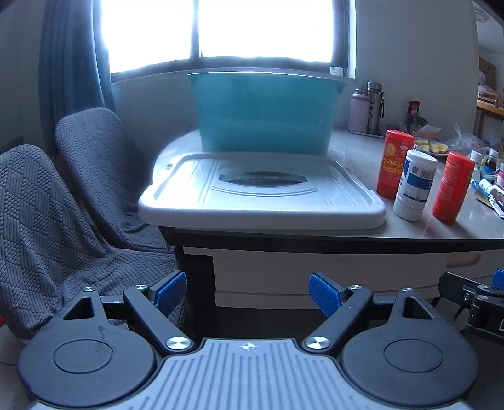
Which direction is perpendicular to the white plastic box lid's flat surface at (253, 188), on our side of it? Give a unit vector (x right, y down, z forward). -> (0.03, -0.89, -0.46)
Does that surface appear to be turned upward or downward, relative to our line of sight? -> up
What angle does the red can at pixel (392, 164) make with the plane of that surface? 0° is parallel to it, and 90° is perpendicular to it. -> 88 degrees
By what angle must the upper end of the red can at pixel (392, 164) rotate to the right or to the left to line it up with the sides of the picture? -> turn it left by 14 degrees
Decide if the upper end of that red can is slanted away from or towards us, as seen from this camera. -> towards
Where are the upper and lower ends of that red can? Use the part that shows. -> (399, 131) and (384, 196)
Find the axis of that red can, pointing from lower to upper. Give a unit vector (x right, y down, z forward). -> (0.03, -0.87, -0.48)
